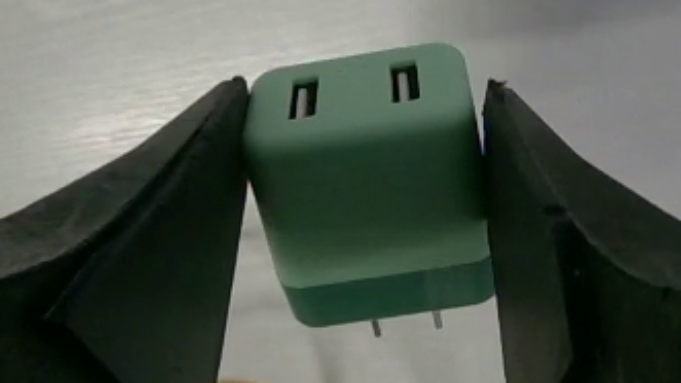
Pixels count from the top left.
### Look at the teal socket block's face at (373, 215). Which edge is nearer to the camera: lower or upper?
upper

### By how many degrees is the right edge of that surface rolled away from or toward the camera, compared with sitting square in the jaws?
away by 3°

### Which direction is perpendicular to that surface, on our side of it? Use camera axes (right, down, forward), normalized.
(-0.01, 0.65, -0.76)

